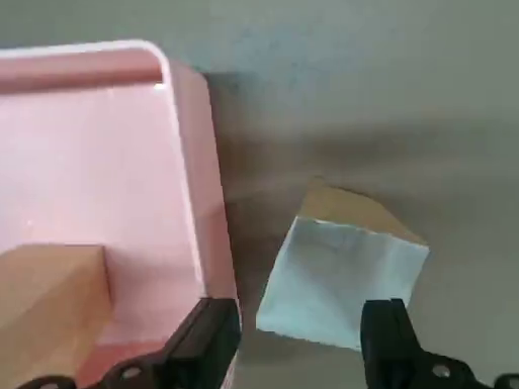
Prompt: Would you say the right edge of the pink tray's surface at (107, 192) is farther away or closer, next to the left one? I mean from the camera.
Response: closer

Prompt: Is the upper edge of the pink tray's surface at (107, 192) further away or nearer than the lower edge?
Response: nearer

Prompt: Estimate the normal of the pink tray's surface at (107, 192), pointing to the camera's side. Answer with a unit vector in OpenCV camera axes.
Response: x=-0.14, y=0.25, z=-0.96

